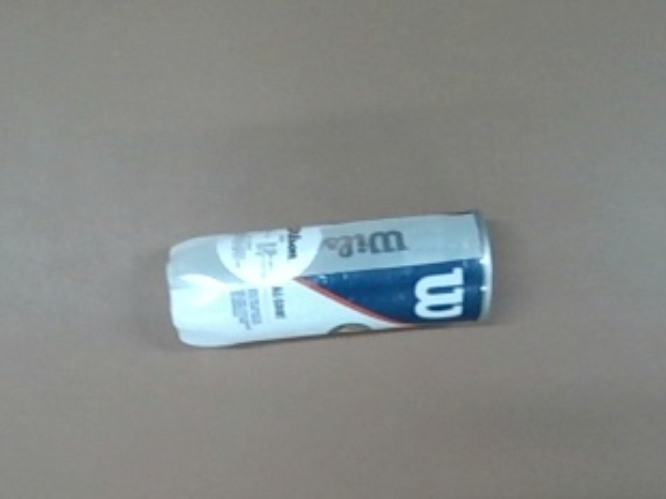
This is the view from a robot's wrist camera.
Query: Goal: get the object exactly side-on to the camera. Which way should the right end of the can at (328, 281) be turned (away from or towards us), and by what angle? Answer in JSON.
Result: {"turn": "towards", "degrees": 1}
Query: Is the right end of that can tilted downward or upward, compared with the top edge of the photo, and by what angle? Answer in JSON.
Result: {"direction": "up", "degrees": 6}
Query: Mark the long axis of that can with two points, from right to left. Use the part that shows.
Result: (491, 263) and (169, 299)
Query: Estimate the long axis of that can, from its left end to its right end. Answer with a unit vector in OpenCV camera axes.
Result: [0.99, -0.11, 0.02]
